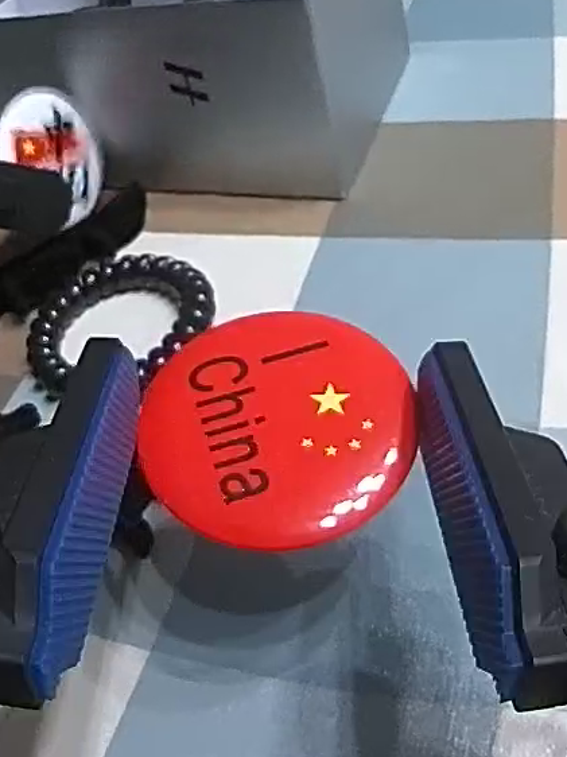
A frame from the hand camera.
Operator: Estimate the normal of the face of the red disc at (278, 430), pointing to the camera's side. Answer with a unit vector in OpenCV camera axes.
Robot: (-0.08, -0.59, -0.80)
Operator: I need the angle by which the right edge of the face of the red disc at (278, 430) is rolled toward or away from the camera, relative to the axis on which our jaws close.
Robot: toward by 5°
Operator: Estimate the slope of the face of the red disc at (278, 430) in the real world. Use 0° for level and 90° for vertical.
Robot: 9°
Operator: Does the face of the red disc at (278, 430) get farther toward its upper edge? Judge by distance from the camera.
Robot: yes
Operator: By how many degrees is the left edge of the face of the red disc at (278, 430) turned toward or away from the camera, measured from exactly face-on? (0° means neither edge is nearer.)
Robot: away by 6°
